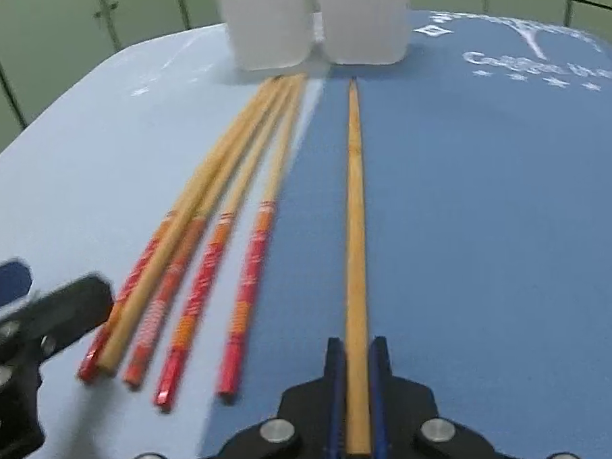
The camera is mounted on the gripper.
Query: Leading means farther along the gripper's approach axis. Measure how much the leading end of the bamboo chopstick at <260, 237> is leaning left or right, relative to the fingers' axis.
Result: right by 1°
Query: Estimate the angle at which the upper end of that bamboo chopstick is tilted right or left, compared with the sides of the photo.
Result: right by 14°
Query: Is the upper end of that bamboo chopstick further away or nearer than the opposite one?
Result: further away
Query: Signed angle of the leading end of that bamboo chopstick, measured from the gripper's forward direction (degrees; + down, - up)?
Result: -31
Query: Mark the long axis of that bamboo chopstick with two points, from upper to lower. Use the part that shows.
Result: <304, 75> and <226, 401>
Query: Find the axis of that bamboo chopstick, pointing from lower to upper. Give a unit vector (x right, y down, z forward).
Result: x=0.09, y=-0.68, z=0.72
